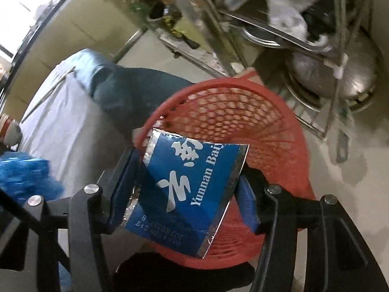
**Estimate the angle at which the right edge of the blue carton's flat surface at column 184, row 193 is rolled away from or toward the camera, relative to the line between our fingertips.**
toward by 17°

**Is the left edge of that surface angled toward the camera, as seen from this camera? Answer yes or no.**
no

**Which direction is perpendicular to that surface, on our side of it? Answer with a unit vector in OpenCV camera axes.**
(-0.22, -0.17, -0.96)

